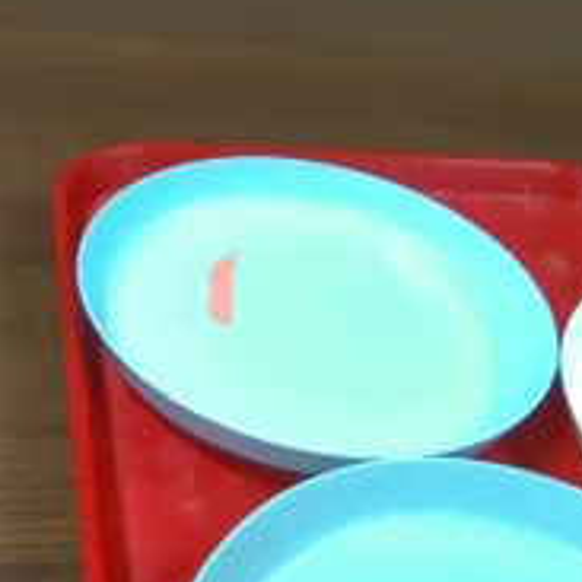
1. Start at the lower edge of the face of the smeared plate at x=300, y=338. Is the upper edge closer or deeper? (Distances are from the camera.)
deeper
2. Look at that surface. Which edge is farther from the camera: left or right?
right
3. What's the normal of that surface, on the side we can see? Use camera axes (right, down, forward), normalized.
[0.19, -0.78, -0.60]
